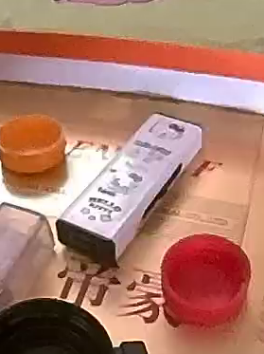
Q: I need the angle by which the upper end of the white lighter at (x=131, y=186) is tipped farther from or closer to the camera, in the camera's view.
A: 42 degrees farther from the camera
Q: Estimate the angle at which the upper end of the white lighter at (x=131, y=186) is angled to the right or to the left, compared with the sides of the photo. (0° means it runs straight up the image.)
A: 38 degrees to the right
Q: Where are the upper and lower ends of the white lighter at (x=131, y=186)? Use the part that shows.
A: (x=186, y=116) and (x=76, y=255)
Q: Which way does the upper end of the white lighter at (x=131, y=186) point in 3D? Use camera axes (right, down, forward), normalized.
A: x=0.47, y=-0.58, z=0.66
